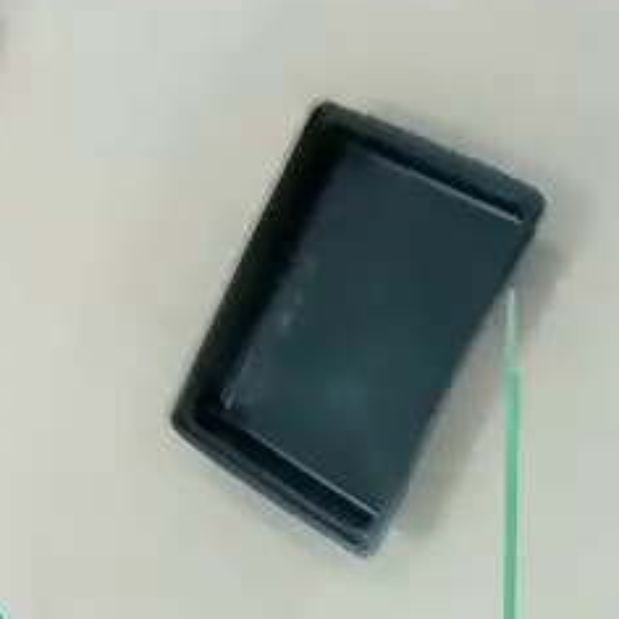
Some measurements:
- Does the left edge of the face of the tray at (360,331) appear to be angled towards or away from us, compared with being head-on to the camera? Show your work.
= Normal (right, down, forward): (-0.52, -0.15, -0.84)
Result: away
